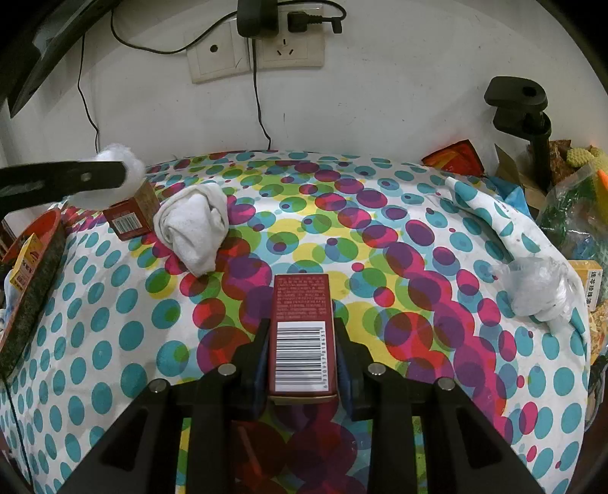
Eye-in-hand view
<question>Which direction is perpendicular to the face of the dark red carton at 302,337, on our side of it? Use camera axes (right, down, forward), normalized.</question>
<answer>(-0.01, -0.68, -0.73)</answer>
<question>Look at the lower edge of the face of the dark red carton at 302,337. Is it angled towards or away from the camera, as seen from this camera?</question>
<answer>towards</answer>
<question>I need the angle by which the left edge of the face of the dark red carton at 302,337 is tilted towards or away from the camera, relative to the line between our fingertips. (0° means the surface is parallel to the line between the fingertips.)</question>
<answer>away by 1 deg</answer>
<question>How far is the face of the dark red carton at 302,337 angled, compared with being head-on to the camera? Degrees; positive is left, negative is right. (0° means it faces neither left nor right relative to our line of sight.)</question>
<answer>1</answer>
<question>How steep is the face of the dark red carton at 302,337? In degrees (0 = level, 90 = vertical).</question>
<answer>2 deg</answer>
